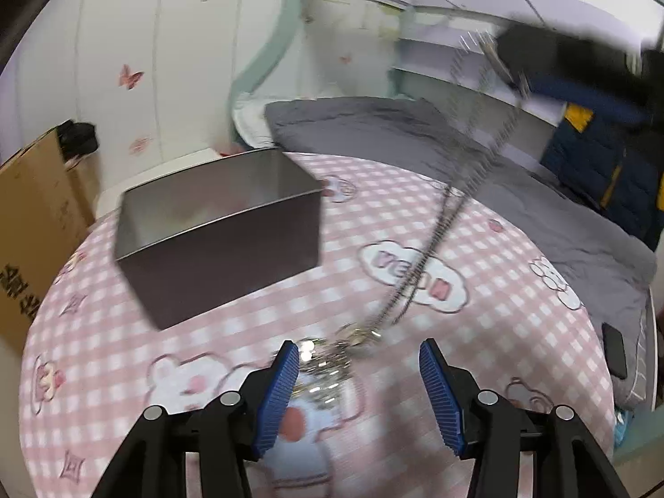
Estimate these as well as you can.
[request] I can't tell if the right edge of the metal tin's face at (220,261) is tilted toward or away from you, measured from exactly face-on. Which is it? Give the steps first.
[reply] Normal (right, down, forward): [0.53, 0.57, -0.63]
Result: away from me
